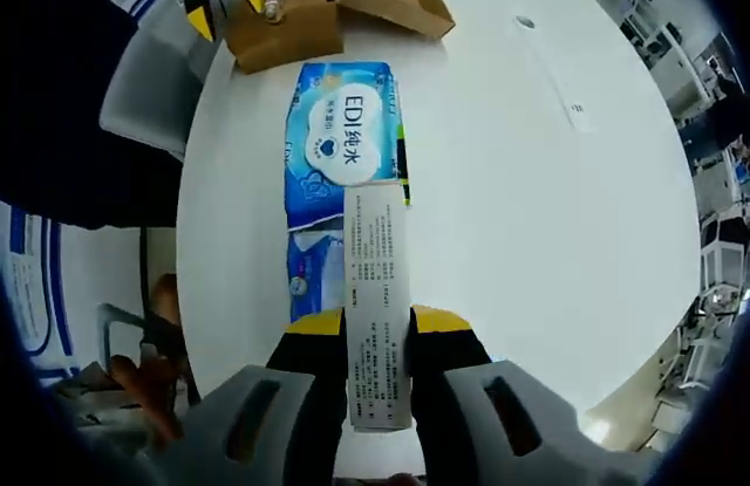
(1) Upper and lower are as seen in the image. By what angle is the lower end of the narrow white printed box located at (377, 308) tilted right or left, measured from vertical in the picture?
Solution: 1 deg right
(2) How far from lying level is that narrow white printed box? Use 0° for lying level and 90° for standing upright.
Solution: 7 deg
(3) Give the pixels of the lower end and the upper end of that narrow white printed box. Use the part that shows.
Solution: (380, 430) and (374, 183)
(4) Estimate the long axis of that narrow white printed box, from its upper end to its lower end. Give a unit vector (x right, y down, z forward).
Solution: x=0.02, y=0.98, z=-0.19
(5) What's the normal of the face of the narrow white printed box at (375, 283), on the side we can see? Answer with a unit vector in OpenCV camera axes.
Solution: x=-0.13, y=-0.20, z=-0.97
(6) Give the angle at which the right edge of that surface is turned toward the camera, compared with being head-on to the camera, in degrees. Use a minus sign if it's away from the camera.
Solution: 7
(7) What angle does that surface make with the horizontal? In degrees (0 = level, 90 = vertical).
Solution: 9 deg
